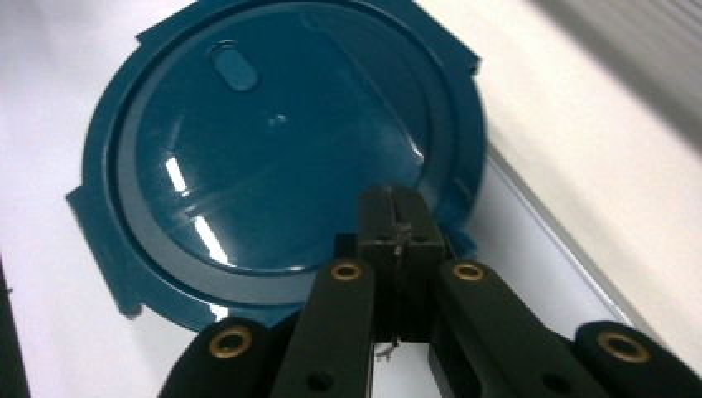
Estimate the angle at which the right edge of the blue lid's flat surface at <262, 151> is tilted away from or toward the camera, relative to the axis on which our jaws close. 4 degrees toward
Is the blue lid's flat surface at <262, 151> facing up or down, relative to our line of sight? up
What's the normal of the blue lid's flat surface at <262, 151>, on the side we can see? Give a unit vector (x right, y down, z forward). [-0.05, -0.27, -0.96]
